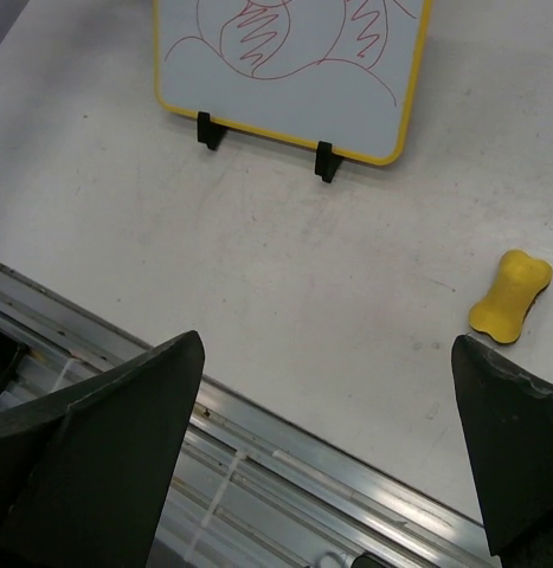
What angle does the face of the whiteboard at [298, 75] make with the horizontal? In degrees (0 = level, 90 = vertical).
37°.
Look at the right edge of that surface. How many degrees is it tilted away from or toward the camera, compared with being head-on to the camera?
Toward the camera by 33°.
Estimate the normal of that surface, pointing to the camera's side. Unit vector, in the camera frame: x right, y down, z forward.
[-0.58, 0.30, -0.75]
